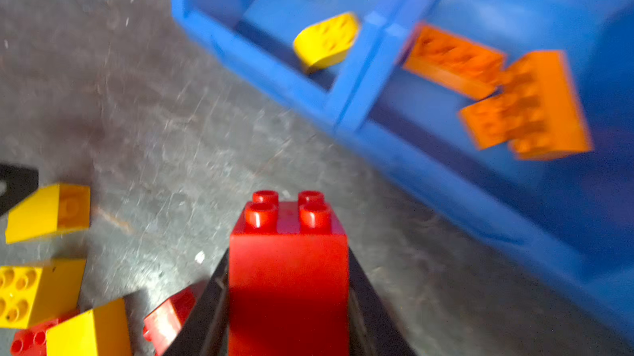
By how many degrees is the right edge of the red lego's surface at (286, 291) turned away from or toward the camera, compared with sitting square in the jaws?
toward the camera by 2°
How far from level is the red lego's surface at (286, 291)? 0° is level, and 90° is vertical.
18°
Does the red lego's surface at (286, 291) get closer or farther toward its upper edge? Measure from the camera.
closer
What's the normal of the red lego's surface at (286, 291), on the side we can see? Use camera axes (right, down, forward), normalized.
(0.11, 0.19, -0.98)
